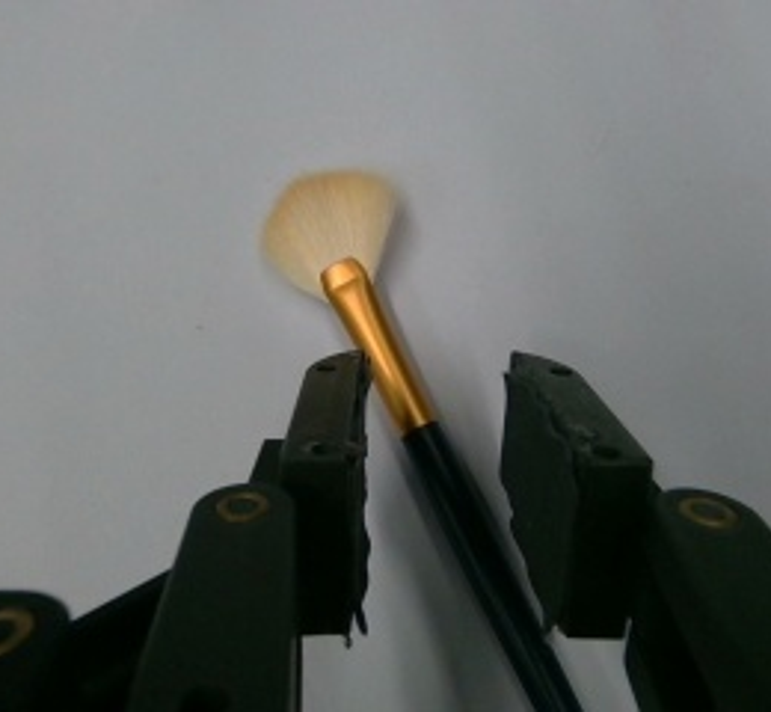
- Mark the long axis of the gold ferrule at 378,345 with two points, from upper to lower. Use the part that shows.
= 335,263 and 420,426
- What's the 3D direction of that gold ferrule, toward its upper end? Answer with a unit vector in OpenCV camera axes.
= [-0.46, -0.88, 0.15]
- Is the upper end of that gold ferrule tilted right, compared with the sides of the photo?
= No
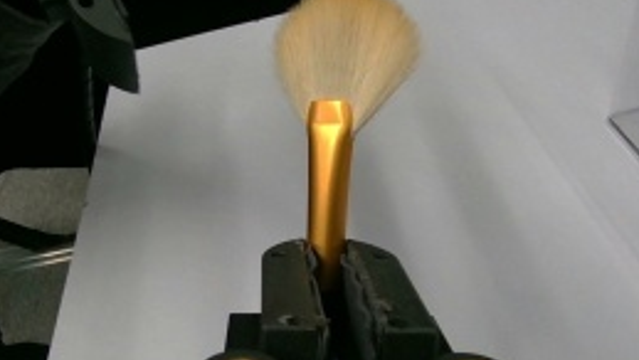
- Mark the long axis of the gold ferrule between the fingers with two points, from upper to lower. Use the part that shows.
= 331,102 and 325,289
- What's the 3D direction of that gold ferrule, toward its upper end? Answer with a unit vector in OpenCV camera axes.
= [0.02, -0.96, -0.29]
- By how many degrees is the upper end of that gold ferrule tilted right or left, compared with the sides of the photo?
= Right by 2°
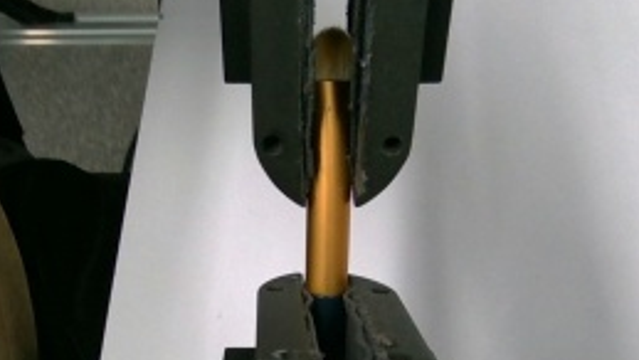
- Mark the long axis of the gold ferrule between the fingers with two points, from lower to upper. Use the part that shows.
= 324,295 and 335,82
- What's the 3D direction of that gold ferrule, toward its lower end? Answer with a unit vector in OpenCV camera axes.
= [-0.04, 1.00, 0.01]
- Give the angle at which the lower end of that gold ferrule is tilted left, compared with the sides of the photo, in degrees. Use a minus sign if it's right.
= 3
